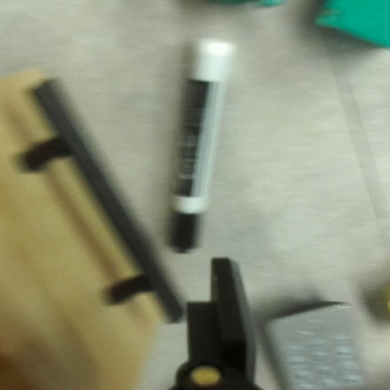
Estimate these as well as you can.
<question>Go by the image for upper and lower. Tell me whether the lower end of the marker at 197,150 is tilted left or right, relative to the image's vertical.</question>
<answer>left</answer>
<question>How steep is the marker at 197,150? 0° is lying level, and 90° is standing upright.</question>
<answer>1°</answer>
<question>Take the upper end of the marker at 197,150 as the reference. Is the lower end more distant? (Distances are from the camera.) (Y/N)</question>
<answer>Y</answer>
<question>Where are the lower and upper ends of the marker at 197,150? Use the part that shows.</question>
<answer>182,252 and 213,39</answer>
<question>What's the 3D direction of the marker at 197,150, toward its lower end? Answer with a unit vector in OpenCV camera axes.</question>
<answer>(-0.14, 0.93, 0.33)</answer>
